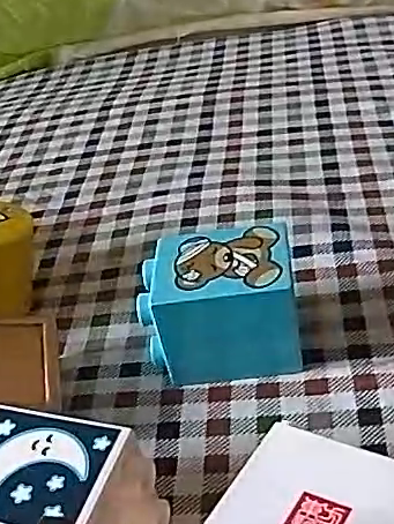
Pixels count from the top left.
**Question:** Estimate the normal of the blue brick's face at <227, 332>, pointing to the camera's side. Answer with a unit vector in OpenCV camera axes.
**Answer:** x=-0.04, y=0.56, z=-0.83

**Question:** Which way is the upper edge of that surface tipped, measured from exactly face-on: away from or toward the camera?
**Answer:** Toward

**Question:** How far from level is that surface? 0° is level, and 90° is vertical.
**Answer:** 87 deg

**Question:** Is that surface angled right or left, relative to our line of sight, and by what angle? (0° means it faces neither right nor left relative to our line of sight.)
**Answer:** 0 deg

